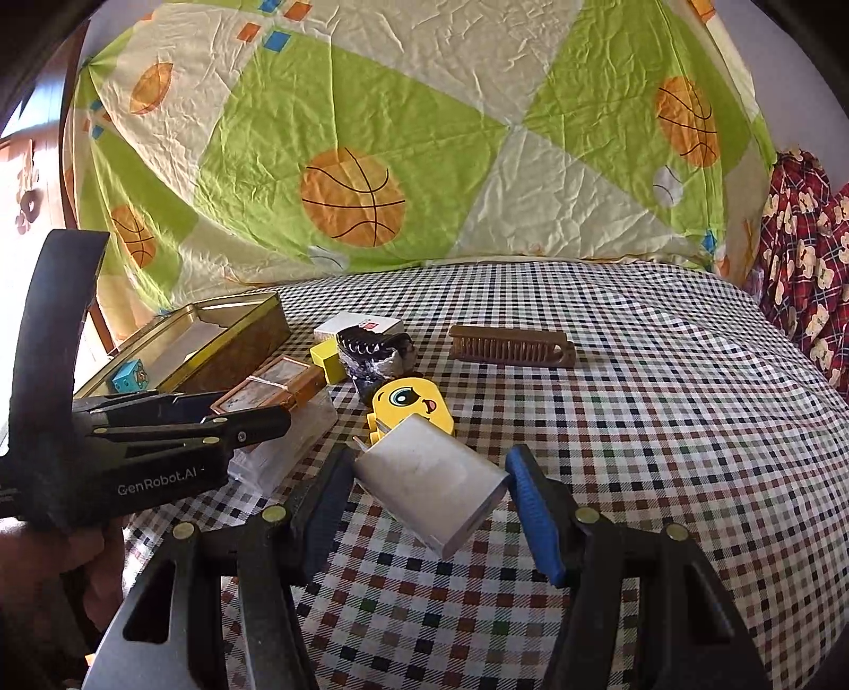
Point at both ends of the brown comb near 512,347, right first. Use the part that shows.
575,354 and 448,341
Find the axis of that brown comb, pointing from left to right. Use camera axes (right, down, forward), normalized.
[0.95, 0.08, -0.31]
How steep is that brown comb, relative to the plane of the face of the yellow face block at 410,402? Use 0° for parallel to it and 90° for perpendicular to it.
3°
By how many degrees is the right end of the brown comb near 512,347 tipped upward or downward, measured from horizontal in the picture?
6° down
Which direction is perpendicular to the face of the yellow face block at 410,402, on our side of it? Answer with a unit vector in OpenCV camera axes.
[-0.14, -0.86, -0.49]
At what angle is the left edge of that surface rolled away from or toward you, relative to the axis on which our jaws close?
8° away
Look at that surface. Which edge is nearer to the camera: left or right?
Right
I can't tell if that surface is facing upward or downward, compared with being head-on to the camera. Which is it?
Up
